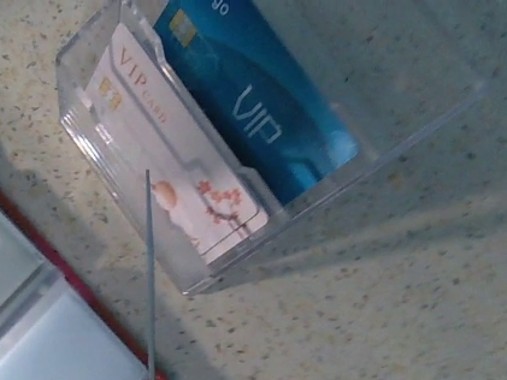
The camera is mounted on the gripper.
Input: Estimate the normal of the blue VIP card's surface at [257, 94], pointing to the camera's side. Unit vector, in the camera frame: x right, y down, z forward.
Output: (-0.38, 0.18, -0.91)
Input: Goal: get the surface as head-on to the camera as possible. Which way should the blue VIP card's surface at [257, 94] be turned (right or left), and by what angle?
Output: turn it right by 22 deg
